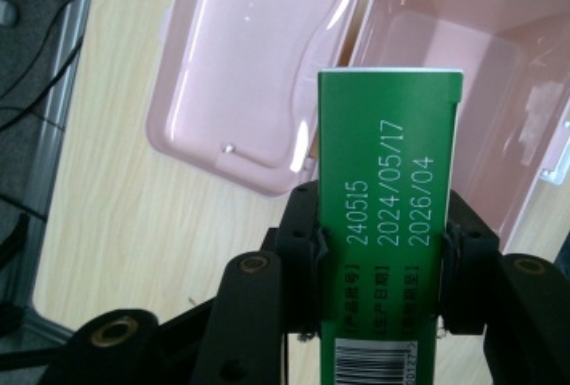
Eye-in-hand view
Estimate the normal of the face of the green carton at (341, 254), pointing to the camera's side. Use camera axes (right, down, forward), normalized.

(-0.21, 0.21, -0.95)

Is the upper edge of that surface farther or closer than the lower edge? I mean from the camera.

Closer.

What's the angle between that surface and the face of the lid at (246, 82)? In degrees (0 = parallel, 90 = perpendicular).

12 degrees.

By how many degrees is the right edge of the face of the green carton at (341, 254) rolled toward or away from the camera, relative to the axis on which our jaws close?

Toward by 3 degrees.

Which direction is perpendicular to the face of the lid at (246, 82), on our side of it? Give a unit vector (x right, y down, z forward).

(-0.36, 0.06, -0.93)

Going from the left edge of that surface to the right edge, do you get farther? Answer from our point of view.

No.

